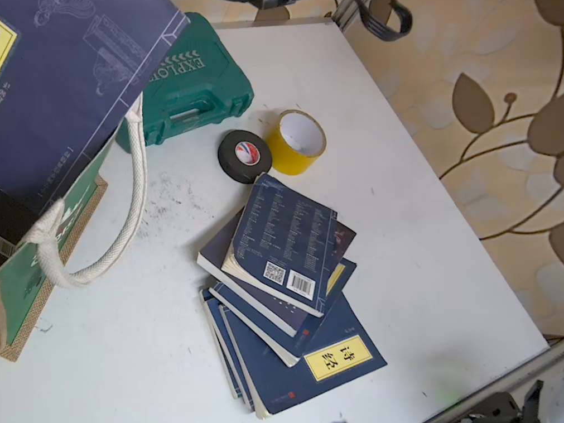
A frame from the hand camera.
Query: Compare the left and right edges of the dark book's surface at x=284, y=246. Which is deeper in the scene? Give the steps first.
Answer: Normal (right, down, forward): x=0.45, y=-0.64, z=-0.62
Result: Right.
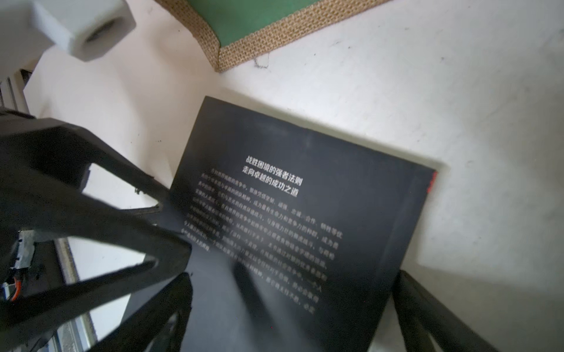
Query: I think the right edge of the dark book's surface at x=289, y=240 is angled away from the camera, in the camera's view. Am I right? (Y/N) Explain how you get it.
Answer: Normal (right, down, forward): x=-0.39, y=-0.11, z=-0.91
Result: N
